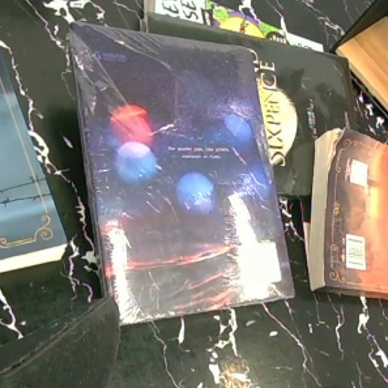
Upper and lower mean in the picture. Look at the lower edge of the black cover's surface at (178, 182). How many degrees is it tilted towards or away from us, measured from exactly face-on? 19 degrees towards us
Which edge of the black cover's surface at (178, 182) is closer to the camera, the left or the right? the left edge
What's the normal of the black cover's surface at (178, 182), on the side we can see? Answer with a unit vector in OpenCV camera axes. (0.40, -0.29, -0.87)
